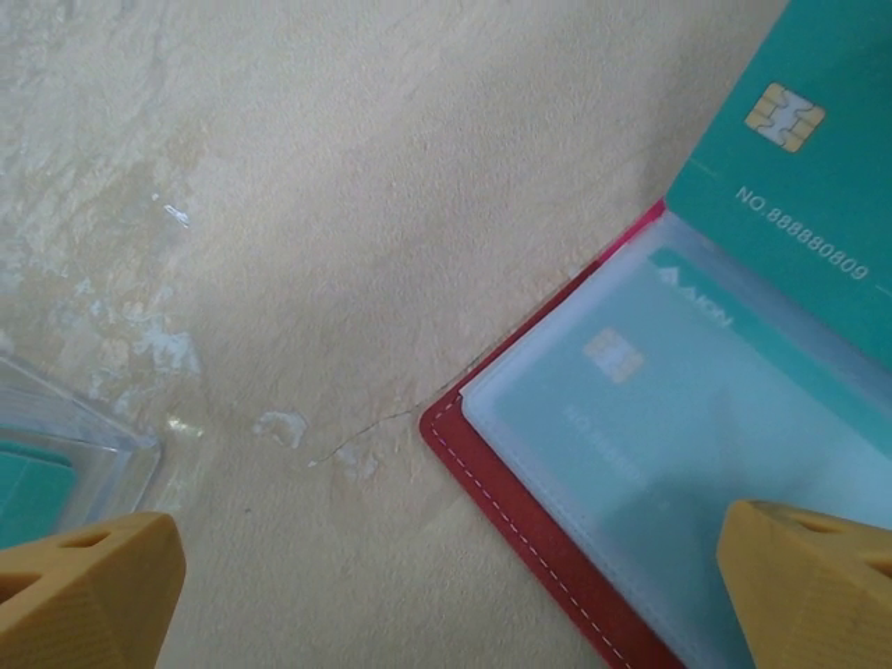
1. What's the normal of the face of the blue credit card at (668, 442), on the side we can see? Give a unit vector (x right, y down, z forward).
(-0.20, -0.27, -0.94)
